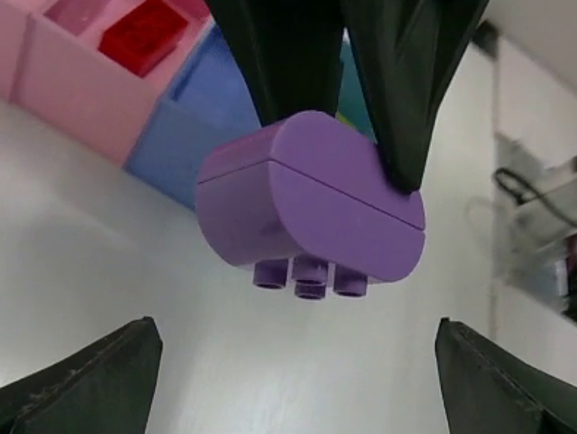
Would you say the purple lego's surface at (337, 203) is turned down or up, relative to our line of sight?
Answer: up
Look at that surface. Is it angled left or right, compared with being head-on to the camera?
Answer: right
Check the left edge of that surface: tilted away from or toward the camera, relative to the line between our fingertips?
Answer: toward
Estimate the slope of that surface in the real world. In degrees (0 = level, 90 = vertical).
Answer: 20°
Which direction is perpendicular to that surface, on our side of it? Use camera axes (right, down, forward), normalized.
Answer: [0.65, -0.16, -0.74]
